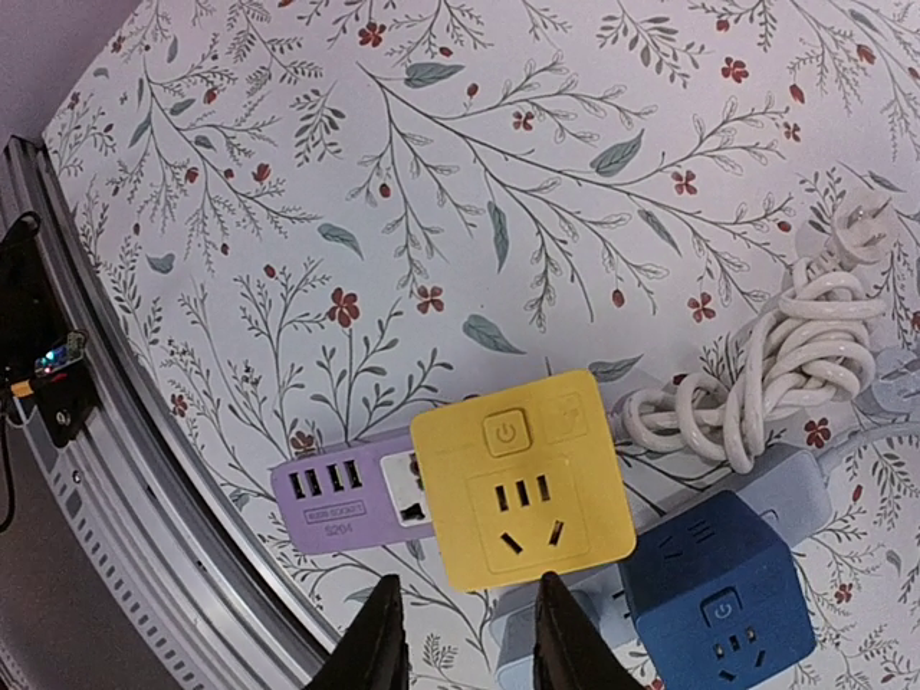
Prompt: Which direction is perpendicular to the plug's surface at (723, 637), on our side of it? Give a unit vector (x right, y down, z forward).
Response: x=-0.18, y=0.02, z=-0.98

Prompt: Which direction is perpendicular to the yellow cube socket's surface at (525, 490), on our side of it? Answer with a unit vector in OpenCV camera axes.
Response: x=-0.22, y=-0.04, z=-0.98

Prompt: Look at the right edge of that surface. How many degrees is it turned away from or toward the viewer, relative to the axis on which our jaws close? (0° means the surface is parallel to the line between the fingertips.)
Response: Toward by 12 deg

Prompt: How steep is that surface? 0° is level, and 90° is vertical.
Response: 3 deg

